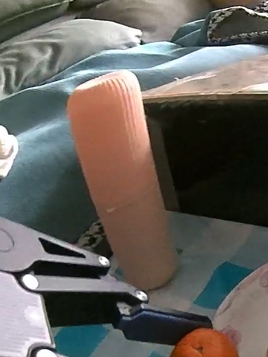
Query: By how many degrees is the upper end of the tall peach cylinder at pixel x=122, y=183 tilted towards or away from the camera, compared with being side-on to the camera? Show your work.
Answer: Ends: upper x=103, y=75; lower x=154, y=290
Axis, lower to upper (right, down, forward): [-0.25, -0.90, -0.37]
Result: 23 degrees towards the camera
